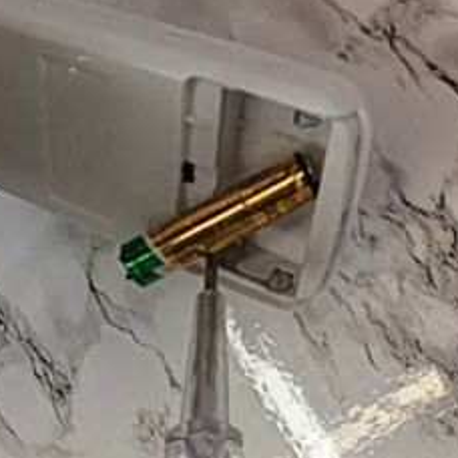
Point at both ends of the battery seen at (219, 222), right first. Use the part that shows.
(314, 173) and (124, 270)
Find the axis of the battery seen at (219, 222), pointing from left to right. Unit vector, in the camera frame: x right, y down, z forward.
[0.87, -0.44, -0.22]
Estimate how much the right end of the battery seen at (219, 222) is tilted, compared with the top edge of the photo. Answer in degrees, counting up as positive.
27
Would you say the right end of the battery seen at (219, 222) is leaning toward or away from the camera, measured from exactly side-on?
toward
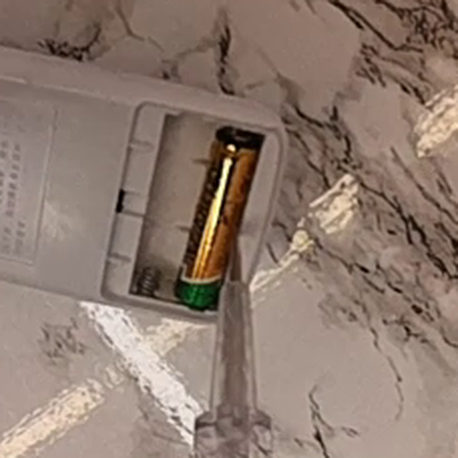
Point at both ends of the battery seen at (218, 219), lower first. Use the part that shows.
(193, 308) and (243, 129)
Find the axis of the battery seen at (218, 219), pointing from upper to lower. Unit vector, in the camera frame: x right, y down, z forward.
[-0.26, 0.90, 0.36]
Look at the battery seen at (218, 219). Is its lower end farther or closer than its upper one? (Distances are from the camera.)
farther
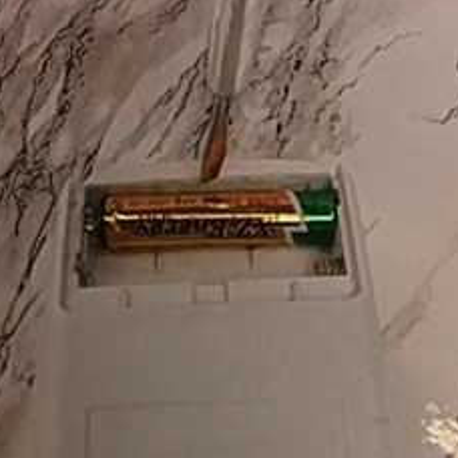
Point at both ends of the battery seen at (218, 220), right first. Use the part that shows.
(336, 220) and (101, 223)
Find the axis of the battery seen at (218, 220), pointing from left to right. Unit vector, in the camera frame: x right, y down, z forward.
[1.00, -0.01, -0.04]
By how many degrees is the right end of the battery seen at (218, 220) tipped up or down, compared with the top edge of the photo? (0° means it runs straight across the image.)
up by 1 degree
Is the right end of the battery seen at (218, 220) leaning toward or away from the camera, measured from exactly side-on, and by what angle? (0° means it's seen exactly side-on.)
toward by 3 degrees
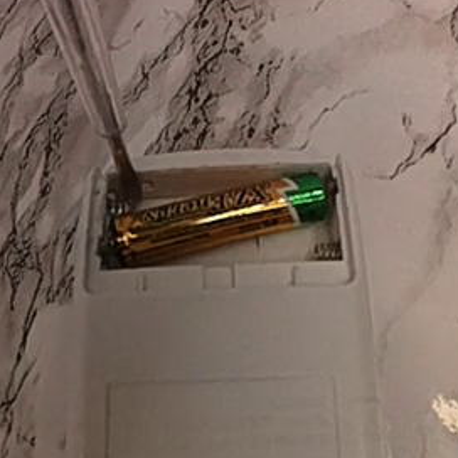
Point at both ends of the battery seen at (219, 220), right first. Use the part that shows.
(337, 193) and (102, 252)
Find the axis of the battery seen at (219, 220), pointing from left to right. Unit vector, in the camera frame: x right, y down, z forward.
[0.96, -0.24, 0.10]
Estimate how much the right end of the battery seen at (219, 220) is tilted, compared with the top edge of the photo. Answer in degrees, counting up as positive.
14
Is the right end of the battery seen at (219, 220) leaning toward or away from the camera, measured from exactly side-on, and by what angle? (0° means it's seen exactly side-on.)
away by 5 degrees
